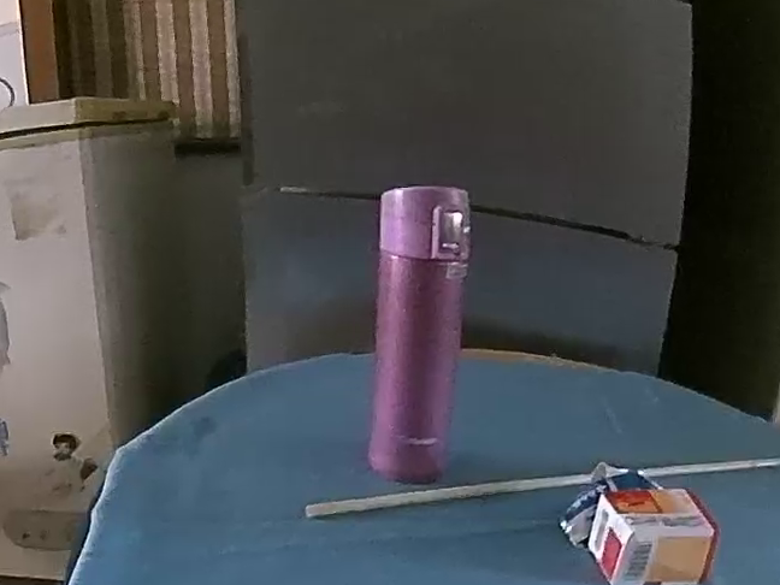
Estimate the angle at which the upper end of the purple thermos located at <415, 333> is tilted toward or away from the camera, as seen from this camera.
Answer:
Toward by 18°
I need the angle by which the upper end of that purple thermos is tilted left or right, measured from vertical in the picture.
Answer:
Right by 4°
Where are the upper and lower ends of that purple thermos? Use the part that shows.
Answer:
<422, 183> and <401, 484>
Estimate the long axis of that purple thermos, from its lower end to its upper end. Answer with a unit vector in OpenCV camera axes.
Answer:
x=0.07, y=-0.97, z=-0.25
